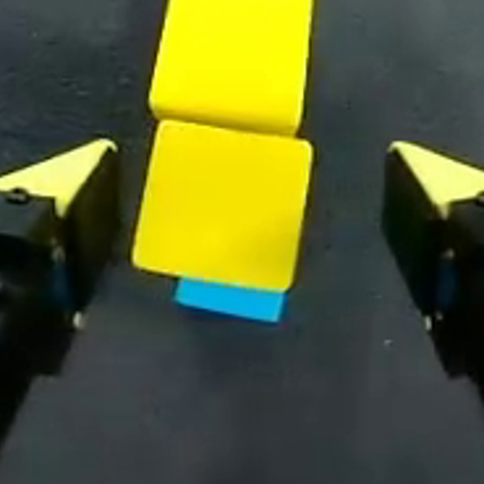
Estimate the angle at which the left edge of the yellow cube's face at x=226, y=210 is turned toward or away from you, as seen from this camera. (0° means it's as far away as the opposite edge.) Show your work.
Normal (right, down, forward): x=0.00, y=-0.01, z=-1.00
Result: Away by 1°.
